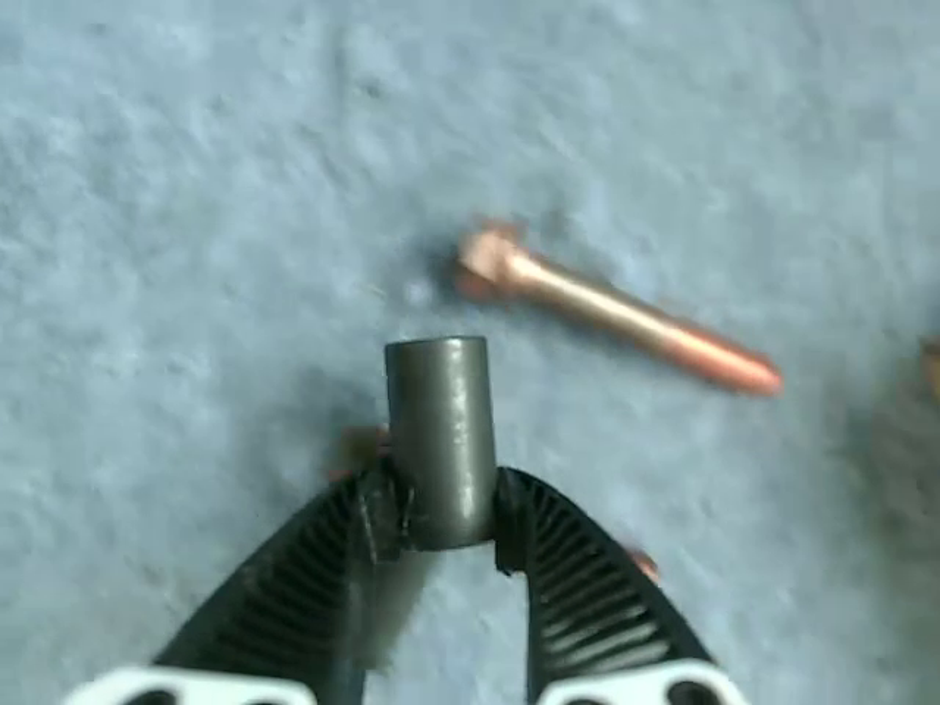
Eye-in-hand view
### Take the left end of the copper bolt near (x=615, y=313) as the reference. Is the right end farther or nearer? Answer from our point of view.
Farther

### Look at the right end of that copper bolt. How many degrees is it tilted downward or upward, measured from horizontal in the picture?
23° down

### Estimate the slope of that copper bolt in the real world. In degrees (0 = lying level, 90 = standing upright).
7°

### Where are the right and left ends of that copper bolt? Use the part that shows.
(x=782, y=384) and (x=461, y=248)

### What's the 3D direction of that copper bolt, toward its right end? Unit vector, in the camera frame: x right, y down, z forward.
[0.91, 0.35, 0.22]

